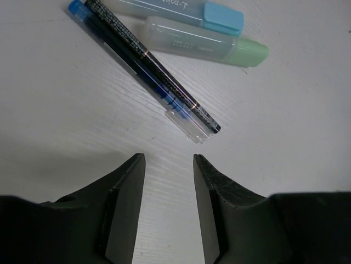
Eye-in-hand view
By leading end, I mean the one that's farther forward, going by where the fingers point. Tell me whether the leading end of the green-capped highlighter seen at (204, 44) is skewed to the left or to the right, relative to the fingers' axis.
Right
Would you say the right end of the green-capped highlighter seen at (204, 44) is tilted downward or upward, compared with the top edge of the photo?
Down
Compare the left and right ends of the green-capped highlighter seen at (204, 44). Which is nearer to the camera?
Left
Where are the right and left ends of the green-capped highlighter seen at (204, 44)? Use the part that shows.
(267, 57) and (141, 31)
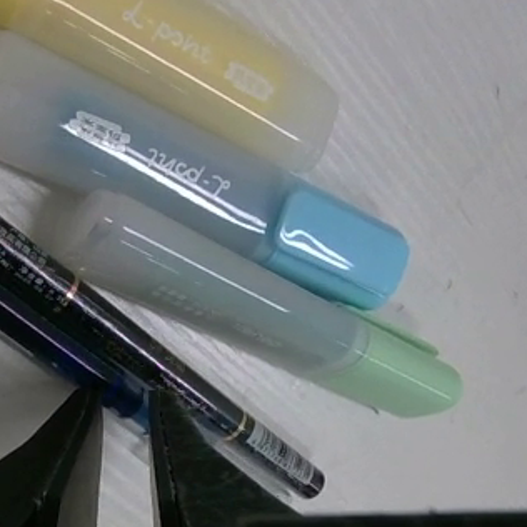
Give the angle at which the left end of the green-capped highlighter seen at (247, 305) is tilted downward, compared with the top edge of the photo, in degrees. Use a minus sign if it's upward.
-25
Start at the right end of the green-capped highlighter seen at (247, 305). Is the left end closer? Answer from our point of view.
Yes
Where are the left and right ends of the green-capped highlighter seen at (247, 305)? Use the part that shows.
(52, 213) and (456, 404)
